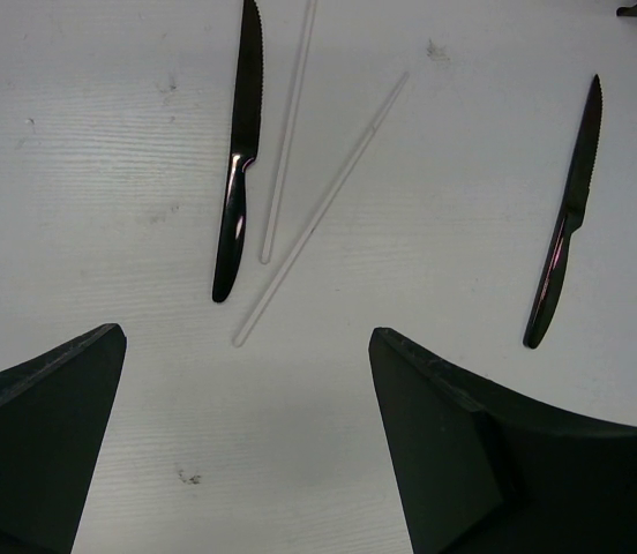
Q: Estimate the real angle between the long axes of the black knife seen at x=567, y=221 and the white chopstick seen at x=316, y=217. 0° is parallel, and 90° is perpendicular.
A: 18 deg
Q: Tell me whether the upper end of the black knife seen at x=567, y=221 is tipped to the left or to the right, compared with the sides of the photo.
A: To the right
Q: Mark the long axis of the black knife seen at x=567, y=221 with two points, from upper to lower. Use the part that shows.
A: x=606, y=75 and x=533, y=348
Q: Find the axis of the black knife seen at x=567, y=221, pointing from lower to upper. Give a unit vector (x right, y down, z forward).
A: [0.25, -0.97, 0.04]
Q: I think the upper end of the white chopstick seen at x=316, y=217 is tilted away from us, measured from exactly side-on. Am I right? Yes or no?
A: Yes
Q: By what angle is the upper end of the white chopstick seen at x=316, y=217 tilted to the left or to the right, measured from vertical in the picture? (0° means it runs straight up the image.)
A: To the right by 32 deg
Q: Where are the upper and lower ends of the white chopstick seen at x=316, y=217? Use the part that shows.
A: x=407, y=72 and x=235, y=346
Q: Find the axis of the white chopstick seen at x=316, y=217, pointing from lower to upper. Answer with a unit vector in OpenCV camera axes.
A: [0.52, -0.84, 0.13]
